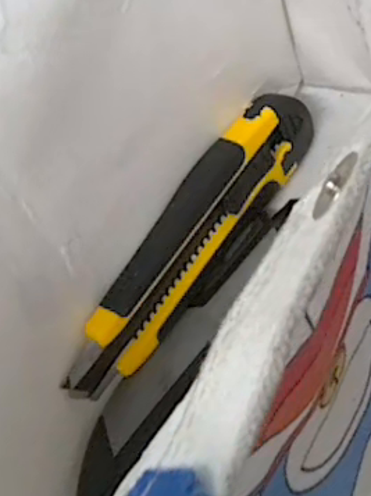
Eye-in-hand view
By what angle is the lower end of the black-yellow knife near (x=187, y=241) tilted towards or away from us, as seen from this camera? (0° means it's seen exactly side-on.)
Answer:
21 degrees towards us
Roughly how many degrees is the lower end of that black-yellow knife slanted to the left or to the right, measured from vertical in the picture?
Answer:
38 degrees to the left
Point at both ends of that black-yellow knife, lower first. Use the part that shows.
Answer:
(x=71, y=392) and (x=297, y=99)
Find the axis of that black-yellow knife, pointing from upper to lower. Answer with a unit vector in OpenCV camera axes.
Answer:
x=-0.60, y=0.73, z=-0.35
